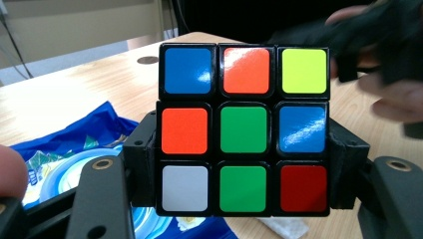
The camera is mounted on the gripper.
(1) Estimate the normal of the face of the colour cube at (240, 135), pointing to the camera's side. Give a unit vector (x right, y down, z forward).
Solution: x=-0.02, y=-0.02, z=-1.00
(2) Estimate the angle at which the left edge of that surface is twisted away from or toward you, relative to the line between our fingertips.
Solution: 1 degree away from me.
